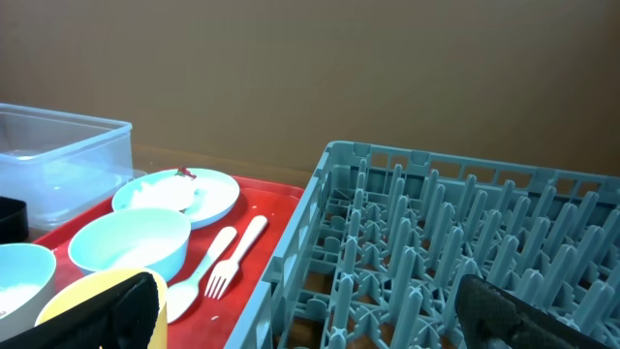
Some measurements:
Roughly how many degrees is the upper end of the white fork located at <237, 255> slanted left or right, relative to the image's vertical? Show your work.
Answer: Ends: upper <263, 216>; lower <208, 297>
Result: 34° right
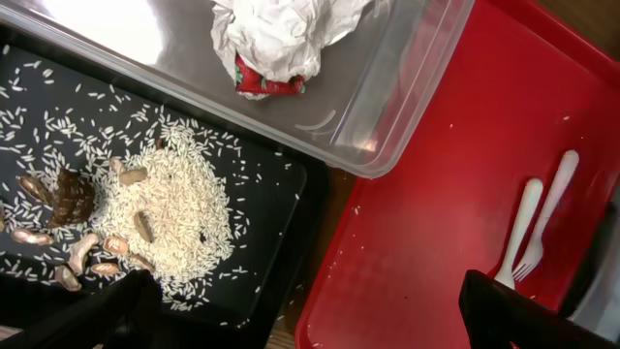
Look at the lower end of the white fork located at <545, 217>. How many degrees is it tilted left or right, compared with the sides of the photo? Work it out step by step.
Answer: Ends: lower <520, 282>; upper <572, 150>
Result: 22° left
